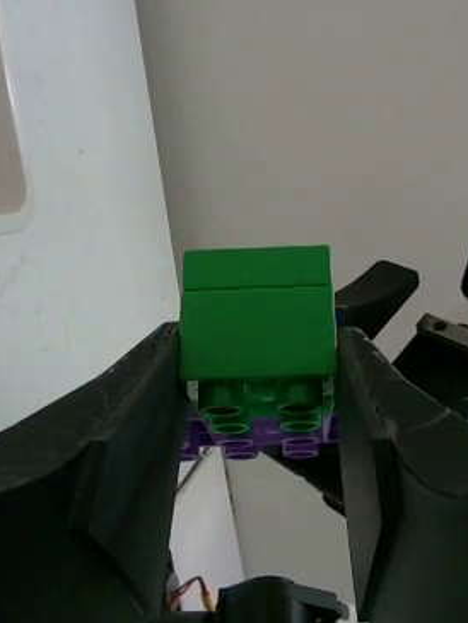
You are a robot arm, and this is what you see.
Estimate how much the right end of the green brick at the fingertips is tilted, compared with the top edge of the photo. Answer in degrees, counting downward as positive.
-2
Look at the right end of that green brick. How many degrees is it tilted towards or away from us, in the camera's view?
4° towards us
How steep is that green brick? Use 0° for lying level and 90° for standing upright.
80°
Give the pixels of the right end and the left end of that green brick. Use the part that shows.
[329, 266] and [184, 271]
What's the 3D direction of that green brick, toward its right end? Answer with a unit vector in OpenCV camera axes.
x=0.99, y=-0.03, z=-0.10
